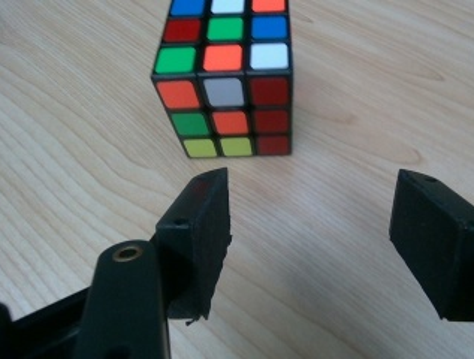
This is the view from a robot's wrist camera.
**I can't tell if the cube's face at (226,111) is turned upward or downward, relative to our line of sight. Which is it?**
down

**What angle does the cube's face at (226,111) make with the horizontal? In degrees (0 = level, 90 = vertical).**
90 degrees

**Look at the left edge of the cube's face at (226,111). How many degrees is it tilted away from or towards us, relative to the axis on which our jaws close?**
towards by 1 degree

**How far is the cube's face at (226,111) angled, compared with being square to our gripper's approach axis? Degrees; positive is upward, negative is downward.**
-41

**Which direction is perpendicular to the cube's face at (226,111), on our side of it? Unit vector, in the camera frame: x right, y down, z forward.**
(-0.05, 0.85, -0.52)

